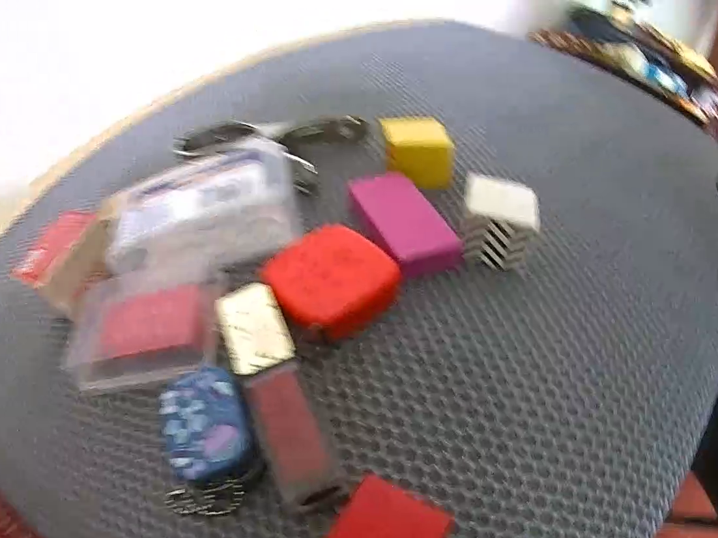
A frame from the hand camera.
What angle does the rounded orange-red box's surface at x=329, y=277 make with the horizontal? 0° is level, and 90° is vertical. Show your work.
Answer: Normal (right, down, forward): x=-0.03, y=-0.65, z=-0.76
Up: x=-0.08, y=-0.68, z=-0.73
Result: 4°
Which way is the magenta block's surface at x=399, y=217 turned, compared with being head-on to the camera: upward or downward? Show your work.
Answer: Normal (right, down, forward): x=-0.05, y=-0.67, z=-0.74
Result: Upward
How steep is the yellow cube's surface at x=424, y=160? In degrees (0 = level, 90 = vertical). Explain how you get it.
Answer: Normal (right, down, forward): x=0.05, y=0.58, z=-0.82
Up: x=-0.08, y=-0.68, z=-0.73
Result: 78°
